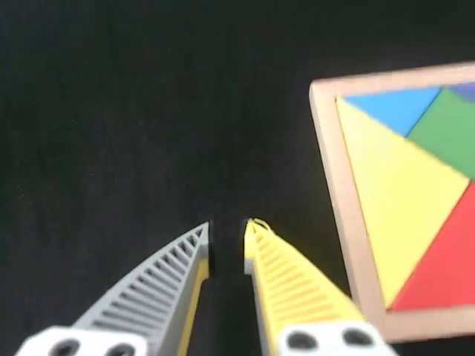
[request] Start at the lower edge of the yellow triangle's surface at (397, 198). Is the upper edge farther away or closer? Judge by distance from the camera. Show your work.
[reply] Normal (right, down, forward): (0.01, -0.28, -0.96)
Result: farther away
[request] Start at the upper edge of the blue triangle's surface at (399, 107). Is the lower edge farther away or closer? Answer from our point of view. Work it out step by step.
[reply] Normal (right, down, forward): (0.01, -0.28, -0.96)
Result: closer
